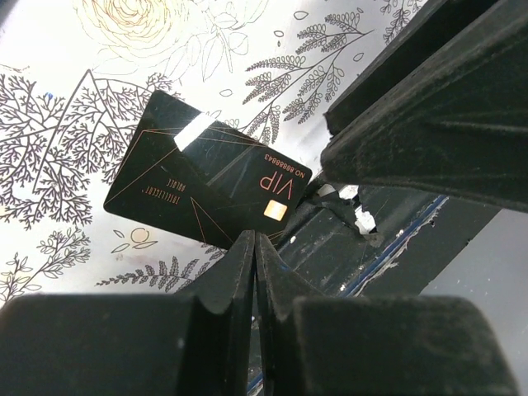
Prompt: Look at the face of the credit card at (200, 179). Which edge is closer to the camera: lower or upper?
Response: The upper edge.

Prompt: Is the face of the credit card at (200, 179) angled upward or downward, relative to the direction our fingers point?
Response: Upward.

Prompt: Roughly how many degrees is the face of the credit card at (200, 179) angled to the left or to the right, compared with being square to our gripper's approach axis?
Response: To the right by 27 degrees.

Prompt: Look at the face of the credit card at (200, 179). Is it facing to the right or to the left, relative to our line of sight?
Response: To the right.

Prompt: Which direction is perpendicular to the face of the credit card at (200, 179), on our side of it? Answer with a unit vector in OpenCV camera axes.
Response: [0.42, 0.29, -0.86]

